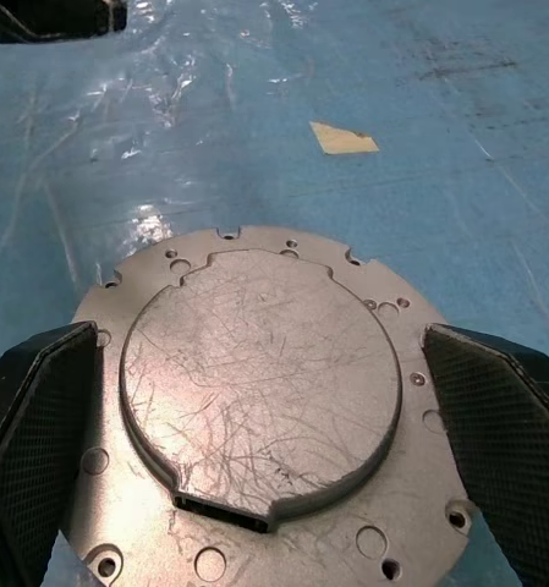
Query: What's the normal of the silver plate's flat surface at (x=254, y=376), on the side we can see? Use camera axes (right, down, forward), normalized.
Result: (0.10, -0.66, -0.74)
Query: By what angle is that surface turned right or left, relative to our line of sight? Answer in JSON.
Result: {"direction": "right", "degrees": 5}
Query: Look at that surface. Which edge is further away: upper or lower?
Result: upper
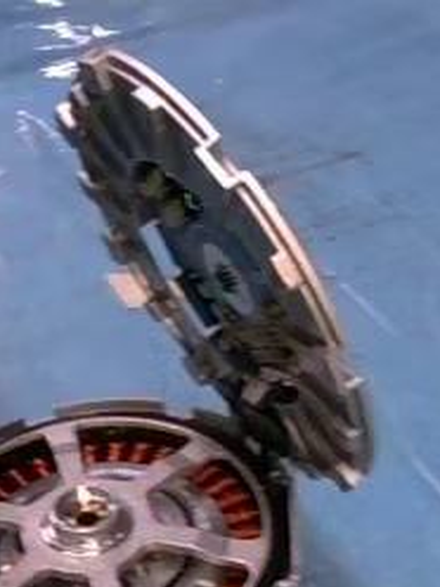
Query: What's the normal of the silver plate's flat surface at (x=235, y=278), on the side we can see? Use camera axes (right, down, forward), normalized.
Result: (-0.76, 0.54, -0.35)
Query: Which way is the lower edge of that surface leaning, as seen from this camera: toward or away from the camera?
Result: away
